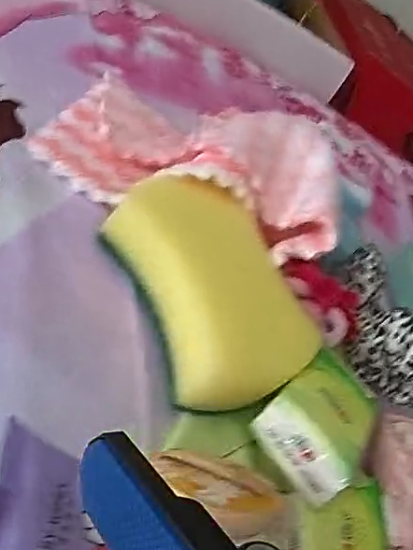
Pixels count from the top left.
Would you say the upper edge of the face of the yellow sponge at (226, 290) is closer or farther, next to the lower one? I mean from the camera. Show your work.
Normal (right, down, forward): (0.56, -0.52, -0.64)
Result: farther
